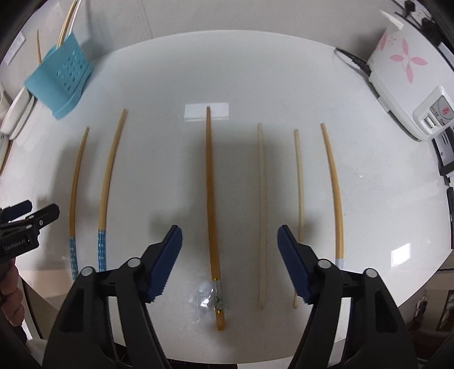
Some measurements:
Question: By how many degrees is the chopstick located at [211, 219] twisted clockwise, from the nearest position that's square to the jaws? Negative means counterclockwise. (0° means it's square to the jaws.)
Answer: -5

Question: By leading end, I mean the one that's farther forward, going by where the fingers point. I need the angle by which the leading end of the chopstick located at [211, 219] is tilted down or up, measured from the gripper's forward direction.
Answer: up by 58 degrees

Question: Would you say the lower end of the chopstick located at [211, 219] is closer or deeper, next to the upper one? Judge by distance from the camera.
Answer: closer

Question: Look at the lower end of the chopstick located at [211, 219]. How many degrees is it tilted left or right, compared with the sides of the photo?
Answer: right by 3 degrees

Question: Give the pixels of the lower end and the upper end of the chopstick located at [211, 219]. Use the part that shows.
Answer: [221, 330] and [208, 106]

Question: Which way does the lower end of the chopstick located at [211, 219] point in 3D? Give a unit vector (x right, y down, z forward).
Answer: x=0.07, y=0.95, z=-0.29

